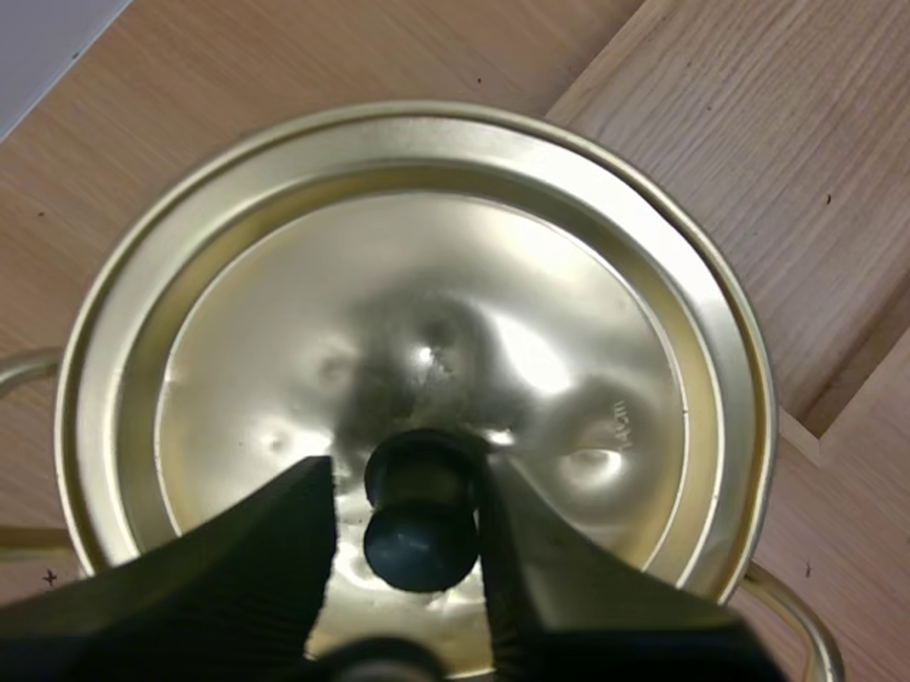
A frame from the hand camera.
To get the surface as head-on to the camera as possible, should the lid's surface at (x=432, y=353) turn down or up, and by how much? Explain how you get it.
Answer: Normal (right, down, forward): [0.03, 0.16, -0.99]
Result: Turn it up by 10 degrees.
